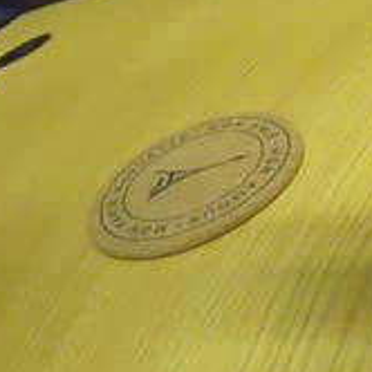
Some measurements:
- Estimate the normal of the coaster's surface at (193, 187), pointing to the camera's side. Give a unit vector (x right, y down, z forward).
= [-0.40, -0.76, -0.52]
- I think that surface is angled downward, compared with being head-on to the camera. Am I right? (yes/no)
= No
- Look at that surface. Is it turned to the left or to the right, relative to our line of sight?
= To the left
